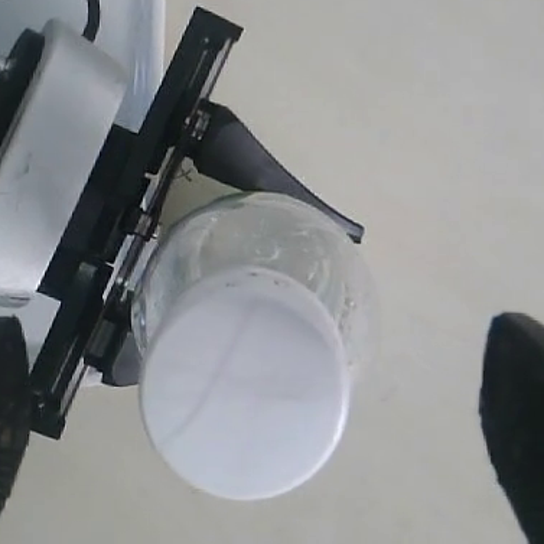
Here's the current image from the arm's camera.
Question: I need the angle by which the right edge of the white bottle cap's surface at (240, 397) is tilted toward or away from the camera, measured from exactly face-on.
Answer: 7° toward the camera.

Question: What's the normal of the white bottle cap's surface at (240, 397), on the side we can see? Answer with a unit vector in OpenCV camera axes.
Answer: (-0.07, 0.05, -1.00)

